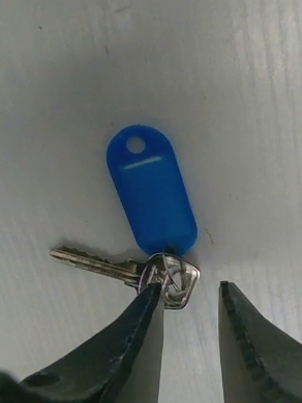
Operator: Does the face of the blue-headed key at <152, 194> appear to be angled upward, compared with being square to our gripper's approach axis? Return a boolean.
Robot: True
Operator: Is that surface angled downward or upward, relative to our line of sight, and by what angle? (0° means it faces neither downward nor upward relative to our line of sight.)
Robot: 20° downward
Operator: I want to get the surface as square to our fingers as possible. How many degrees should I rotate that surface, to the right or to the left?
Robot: Turn it 2° to the left
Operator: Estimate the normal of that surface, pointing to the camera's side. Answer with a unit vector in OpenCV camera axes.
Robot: [-0.06, 0.36, -0.93]
